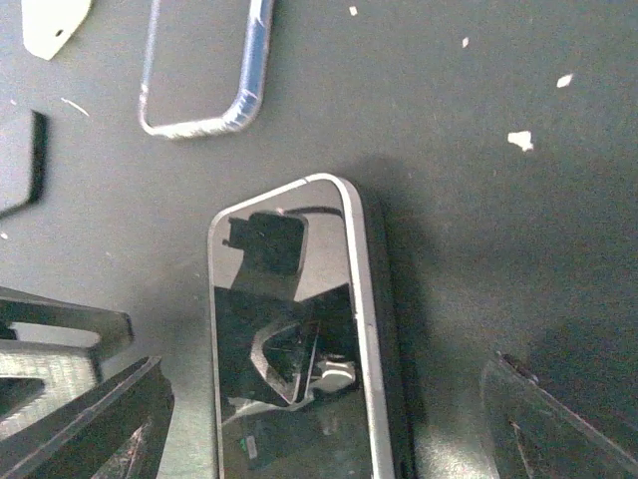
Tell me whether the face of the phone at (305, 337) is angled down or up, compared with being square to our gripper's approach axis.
Up
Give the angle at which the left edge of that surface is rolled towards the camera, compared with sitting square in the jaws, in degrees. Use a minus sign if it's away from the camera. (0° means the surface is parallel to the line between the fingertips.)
-35
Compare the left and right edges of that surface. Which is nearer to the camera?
The right edge
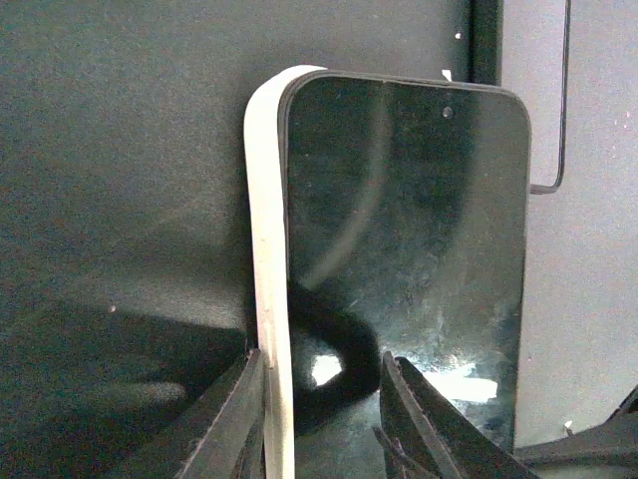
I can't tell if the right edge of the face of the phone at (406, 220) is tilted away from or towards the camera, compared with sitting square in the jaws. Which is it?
Away from the camera
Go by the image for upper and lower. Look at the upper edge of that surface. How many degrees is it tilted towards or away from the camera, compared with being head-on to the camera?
4° towards the camera
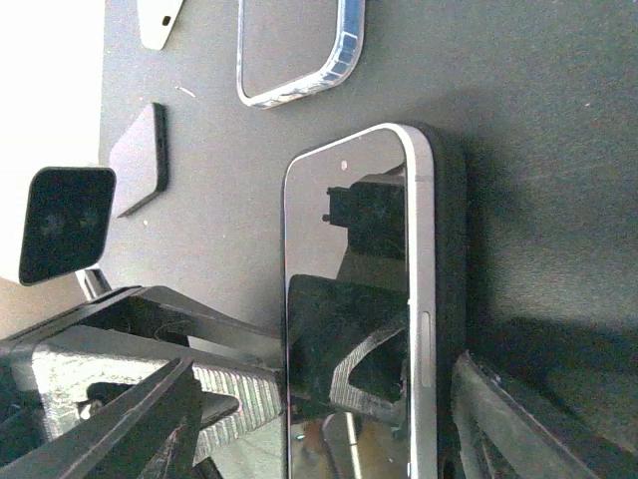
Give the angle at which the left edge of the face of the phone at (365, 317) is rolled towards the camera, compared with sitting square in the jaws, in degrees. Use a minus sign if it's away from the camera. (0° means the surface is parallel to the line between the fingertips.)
-56
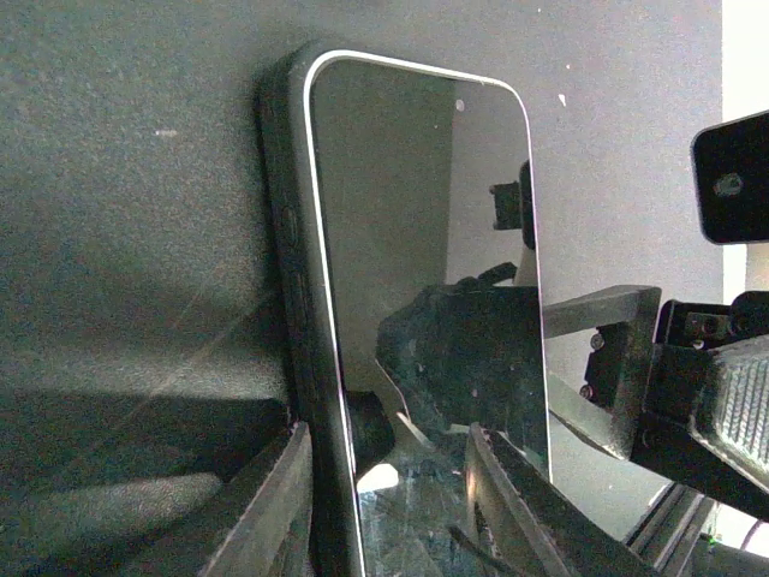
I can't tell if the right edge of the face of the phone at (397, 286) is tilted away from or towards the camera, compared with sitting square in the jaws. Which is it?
Away from the camera
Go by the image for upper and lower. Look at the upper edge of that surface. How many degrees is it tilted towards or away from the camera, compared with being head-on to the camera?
0°
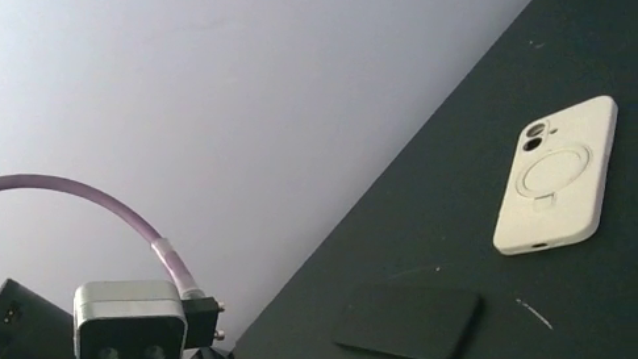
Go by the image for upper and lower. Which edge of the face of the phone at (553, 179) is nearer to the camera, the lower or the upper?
The lower edge
